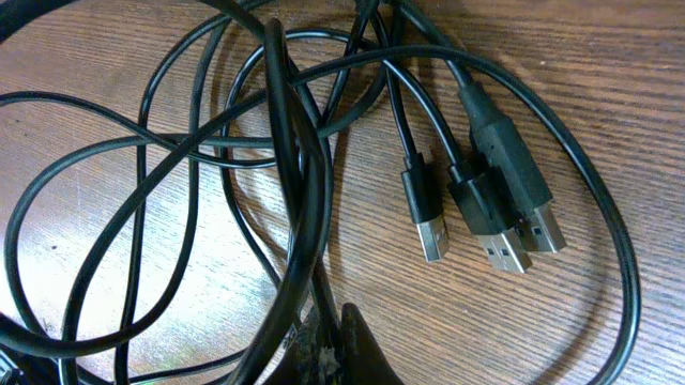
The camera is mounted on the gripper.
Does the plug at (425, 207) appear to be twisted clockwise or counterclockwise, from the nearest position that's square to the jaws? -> counterclockwise
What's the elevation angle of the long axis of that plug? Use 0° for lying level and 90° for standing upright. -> 0 degrees
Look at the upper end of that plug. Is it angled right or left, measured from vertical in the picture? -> left
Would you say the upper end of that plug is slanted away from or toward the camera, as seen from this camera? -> toward
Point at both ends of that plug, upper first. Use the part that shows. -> (411, 155) and (440, 260)
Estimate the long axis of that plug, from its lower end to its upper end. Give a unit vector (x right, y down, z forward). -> x=-0.28, y=-0.96, z=-0.07
